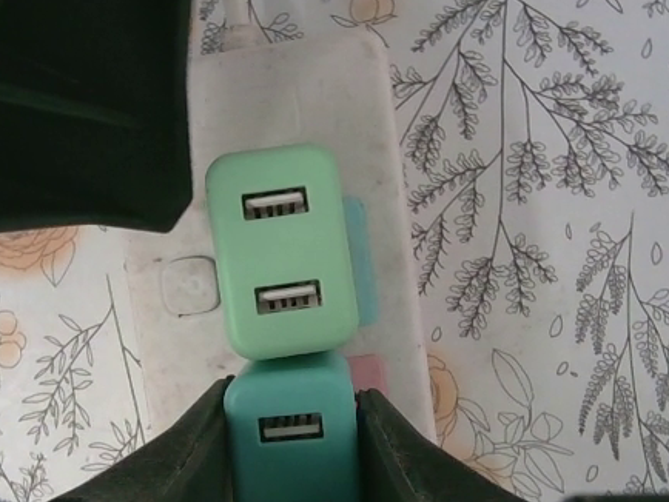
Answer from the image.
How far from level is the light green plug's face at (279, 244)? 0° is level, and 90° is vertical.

6 degrees.

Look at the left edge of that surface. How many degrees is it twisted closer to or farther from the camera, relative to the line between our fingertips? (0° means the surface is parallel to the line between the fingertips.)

Closer by 2 degrees.

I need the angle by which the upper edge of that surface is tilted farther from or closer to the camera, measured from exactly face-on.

Farther by 6 degrees.

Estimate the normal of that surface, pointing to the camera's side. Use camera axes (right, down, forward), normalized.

x=0.07, y=-0.10, z=-0.99

